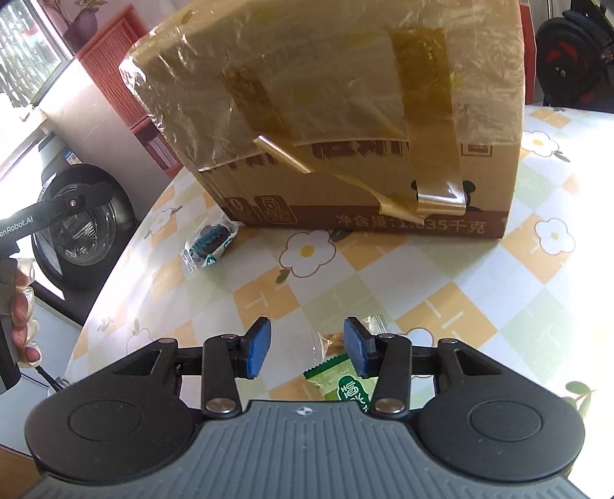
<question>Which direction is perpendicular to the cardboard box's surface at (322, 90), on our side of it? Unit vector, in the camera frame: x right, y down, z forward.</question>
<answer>(-0.32, 0.83, -0.46)</answer>
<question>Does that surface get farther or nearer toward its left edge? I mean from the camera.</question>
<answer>Farther.</answer>
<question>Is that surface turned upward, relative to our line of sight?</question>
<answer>No.</answer>
